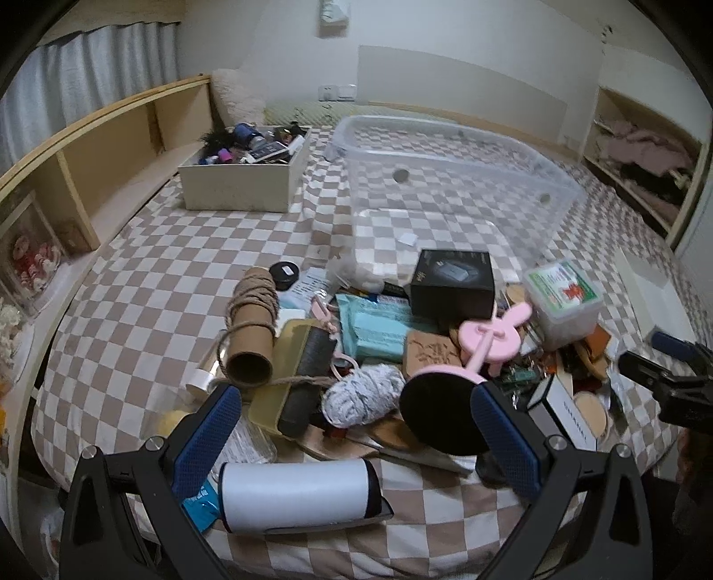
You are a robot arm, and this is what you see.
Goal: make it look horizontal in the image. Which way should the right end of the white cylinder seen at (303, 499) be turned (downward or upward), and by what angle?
turn it 4 degrees downward
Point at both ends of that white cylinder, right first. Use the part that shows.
(389, 487) and (218, 498)
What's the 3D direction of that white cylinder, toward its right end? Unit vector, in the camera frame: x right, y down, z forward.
[0.97, 0.00, 0.24]
